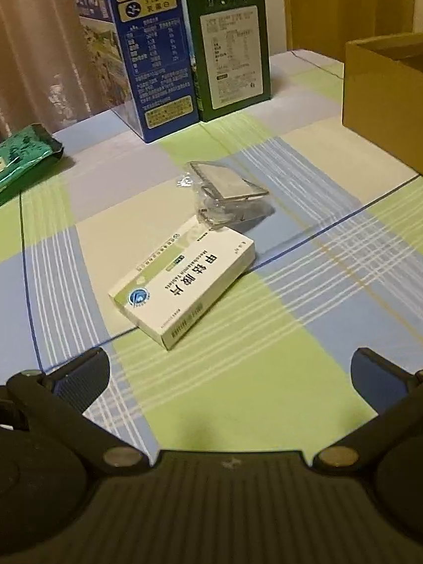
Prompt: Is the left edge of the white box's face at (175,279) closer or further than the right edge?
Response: further

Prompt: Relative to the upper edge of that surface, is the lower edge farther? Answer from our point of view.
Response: no

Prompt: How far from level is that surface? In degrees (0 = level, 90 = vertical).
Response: 1°

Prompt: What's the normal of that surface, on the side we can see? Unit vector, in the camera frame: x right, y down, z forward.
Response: (-0.12, -0.60, -0.79)

